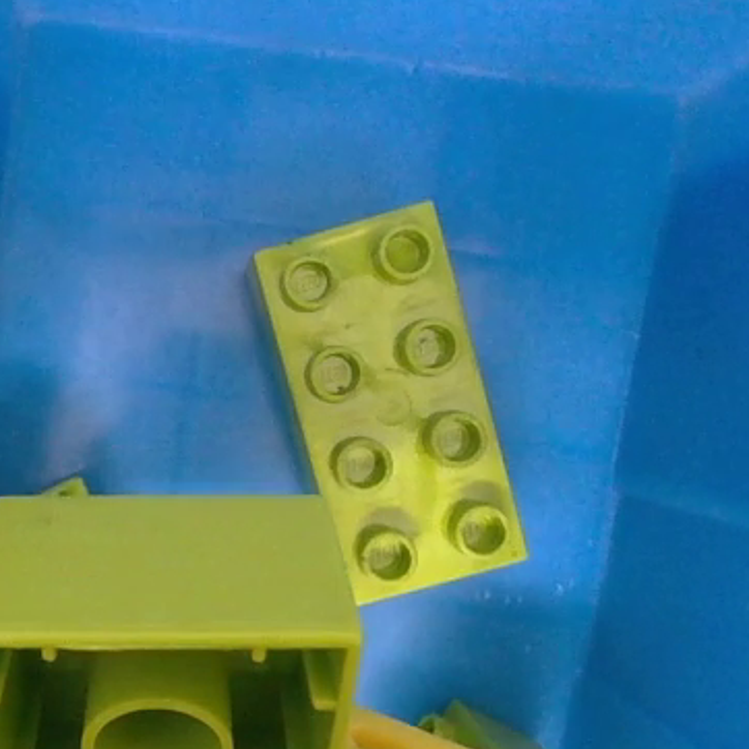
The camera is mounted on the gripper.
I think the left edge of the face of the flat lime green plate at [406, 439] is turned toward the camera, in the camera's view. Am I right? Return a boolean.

true

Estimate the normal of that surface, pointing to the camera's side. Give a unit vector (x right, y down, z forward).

x=0.16, y=-0.03, z=-0.99

